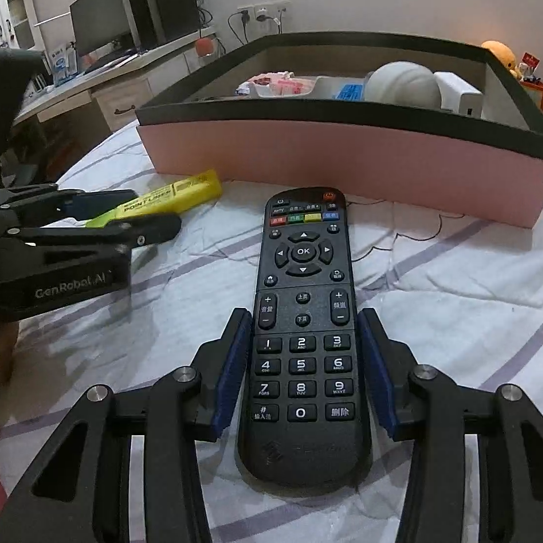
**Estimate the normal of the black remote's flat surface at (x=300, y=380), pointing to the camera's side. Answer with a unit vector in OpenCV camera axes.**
[-0.19, -0.63, -0.75]

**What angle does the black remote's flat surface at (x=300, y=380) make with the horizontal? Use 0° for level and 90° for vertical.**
2°

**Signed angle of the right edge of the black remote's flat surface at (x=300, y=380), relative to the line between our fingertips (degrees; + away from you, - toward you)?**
-7

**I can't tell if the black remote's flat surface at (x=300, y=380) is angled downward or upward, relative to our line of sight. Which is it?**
up

